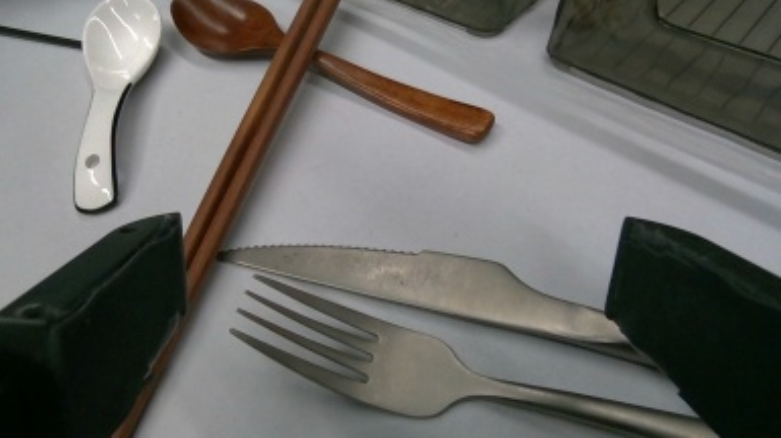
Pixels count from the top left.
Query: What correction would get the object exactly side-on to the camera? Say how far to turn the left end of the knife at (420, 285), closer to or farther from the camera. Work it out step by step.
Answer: Ends: left (221, 244); right (657, 332)
Axis, right to left (right, down, forward): (-0.97, -0.16, 0.19)
Result: turn it 7 deg closer to the camera
